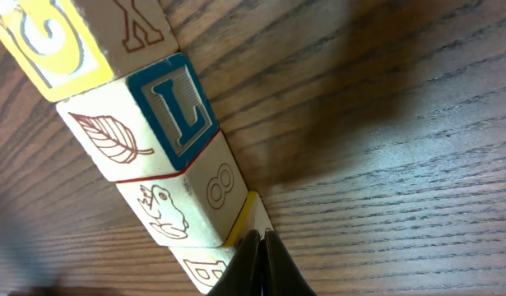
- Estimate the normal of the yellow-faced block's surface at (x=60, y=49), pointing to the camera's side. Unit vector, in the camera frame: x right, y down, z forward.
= (-0.28, 0.51, -0.81)
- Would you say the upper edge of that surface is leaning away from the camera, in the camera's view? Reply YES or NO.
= NO
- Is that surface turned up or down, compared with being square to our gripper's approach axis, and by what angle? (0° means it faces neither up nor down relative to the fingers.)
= Down by 7°.
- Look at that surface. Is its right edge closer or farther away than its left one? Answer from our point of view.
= Closer.
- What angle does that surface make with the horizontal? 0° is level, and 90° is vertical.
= 2°.
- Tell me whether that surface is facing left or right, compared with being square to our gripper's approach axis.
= Left.
